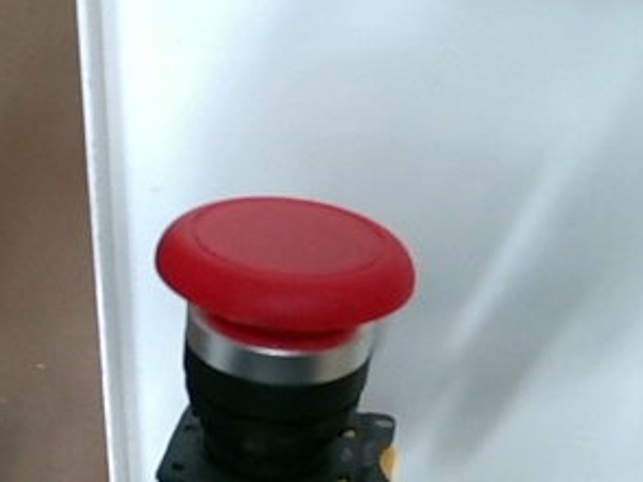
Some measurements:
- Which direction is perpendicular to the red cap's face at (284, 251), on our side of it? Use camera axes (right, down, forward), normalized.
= [0.07, -0.89, -0.45]
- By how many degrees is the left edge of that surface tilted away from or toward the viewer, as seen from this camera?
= 6° toward.
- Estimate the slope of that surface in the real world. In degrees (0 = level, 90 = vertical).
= 83°.
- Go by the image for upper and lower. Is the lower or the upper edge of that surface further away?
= Upper.
